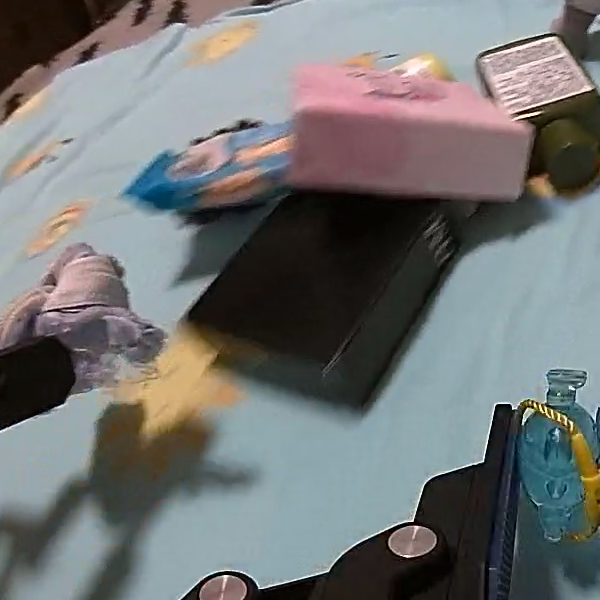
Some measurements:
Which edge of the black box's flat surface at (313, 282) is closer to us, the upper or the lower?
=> Lower.
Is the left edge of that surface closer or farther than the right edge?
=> Farther.
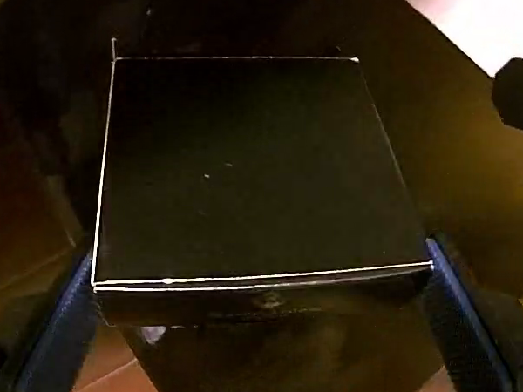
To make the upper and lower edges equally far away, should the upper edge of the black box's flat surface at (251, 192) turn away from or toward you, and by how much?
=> Turn it toward me by 33°.
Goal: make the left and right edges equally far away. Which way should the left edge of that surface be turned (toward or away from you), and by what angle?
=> Turn it away from me by 5°.
